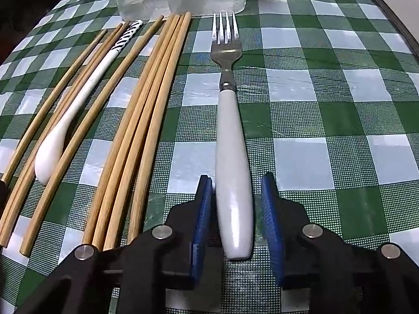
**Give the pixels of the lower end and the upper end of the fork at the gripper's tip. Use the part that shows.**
(237,259) and (225,11)

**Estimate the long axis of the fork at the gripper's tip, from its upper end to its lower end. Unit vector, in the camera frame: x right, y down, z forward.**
(-0.01, 0.82, -0.57)

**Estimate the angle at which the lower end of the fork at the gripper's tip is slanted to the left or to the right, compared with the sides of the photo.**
3 degrees right

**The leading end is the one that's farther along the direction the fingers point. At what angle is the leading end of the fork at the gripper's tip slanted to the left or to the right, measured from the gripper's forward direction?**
3 degrees left

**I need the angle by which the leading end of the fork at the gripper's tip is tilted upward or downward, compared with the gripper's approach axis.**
33 degrees up

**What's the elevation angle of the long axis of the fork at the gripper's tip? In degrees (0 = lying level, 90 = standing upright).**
4 degrees

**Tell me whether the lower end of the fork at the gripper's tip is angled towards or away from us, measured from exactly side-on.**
towards

